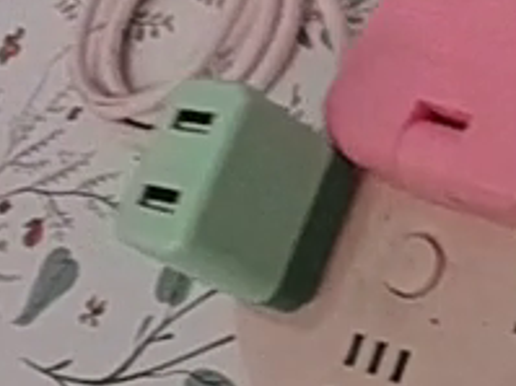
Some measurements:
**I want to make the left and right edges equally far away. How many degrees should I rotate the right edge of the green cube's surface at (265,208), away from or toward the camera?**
turn it toward the camera by 45°

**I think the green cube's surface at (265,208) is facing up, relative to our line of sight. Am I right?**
no

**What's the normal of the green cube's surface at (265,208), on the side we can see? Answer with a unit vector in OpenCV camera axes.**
(0.70, 0.14, -0.70)

